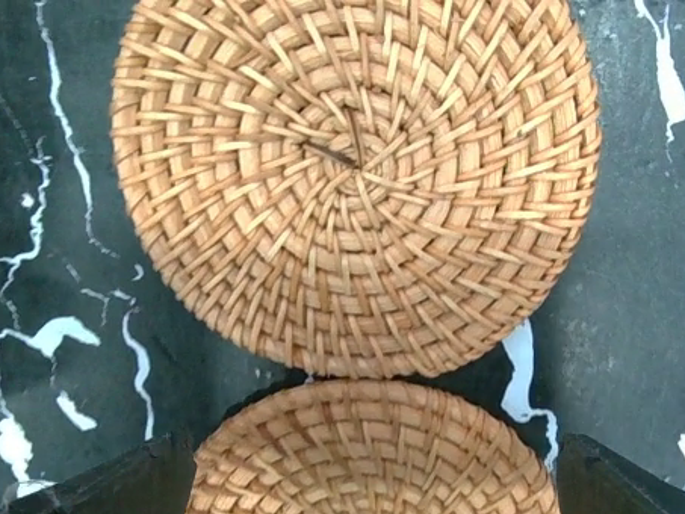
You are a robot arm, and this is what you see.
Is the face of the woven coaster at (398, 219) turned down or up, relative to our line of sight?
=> Down.
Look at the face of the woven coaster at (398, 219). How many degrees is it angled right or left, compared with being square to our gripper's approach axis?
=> 0 degrees.
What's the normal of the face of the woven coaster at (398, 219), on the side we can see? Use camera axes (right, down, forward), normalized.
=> x=-0.08, y=0.21, z=-0.97
